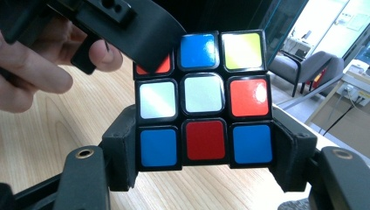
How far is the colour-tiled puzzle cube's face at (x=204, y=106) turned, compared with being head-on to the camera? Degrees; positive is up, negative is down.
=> 1
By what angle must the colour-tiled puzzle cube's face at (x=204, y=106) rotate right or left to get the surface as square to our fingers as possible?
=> turn it right by 2°
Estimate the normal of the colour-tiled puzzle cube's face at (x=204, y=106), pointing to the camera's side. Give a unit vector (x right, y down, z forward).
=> (-0.02, -0.02, -1.00)
